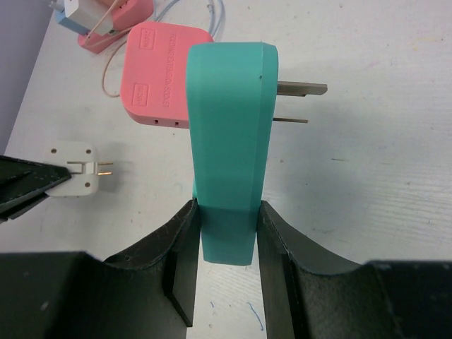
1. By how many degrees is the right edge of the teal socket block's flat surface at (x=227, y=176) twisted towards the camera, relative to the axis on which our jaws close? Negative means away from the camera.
3
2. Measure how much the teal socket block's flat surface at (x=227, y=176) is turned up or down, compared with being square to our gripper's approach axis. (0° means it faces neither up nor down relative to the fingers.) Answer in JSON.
{"direction": "up", "degrees": 7}
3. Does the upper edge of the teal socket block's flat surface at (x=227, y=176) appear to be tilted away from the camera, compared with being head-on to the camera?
No.
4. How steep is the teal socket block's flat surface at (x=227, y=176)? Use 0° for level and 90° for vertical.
62°.
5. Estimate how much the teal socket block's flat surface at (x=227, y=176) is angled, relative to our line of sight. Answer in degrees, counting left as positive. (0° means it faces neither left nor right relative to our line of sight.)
5
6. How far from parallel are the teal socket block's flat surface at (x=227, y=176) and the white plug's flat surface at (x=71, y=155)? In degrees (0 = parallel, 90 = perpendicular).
60°.
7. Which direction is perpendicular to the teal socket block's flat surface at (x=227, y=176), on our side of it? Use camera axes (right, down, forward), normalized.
[-0.07, 0.67, -0.74]
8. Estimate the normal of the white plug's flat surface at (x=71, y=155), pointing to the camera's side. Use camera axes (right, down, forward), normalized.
[0.39, -0.21, -0.90]
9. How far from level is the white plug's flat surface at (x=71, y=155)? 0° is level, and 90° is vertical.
56°.
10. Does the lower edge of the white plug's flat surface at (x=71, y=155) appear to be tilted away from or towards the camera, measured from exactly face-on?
Towards.
